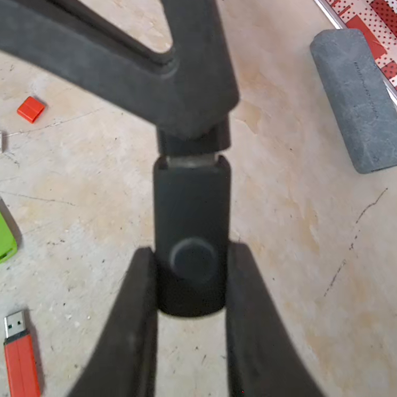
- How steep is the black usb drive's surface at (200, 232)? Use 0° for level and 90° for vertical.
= 39 degrees
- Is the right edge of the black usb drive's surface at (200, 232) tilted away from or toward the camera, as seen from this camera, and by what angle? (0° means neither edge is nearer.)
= away from the camera by 5 degrees
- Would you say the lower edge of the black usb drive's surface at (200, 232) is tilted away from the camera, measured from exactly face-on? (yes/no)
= yes
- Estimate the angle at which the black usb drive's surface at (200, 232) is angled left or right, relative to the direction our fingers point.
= right by 3 degrees
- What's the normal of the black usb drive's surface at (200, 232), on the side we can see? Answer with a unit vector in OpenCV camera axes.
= [0.07, 0.46, -0.89]
